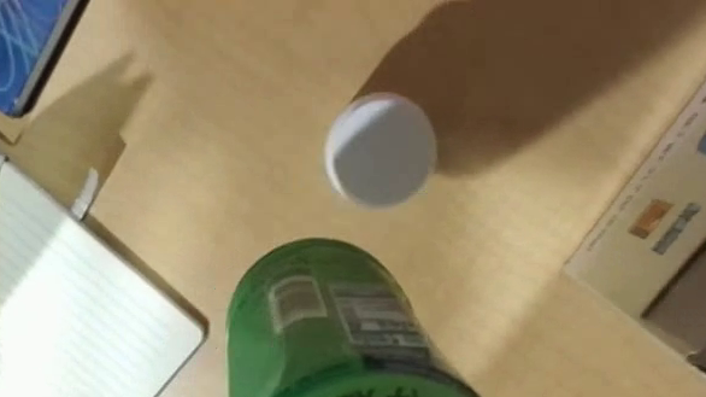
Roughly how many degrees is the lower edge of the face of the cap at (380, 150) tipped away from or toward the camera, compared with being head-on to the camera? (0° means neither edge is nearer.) Away by 3 degrees.
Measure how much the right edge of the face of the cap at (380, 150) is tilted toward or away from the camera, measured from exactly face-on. 0 degrees.
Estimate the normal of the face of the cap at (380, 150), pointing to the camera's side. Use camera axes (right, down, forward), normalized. x=-0.02, y=0.11, z=-0.99
